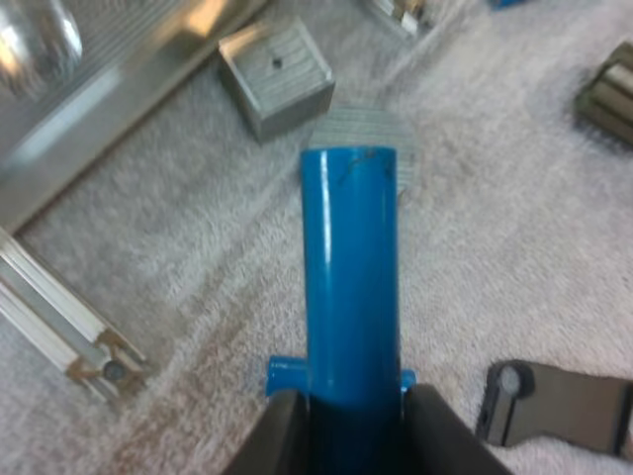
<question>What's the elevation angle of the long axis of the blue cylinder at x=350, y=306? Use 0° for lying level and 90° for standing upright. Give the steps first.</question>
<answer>Ends: upper x=343, y=148; lower x=357, y=474
Axis, lower to upper (right, down, forward): [-0.04, -1.00, -0.05]
Up: [0.06, -0.23, -0.97]
Result: 16°</answer>
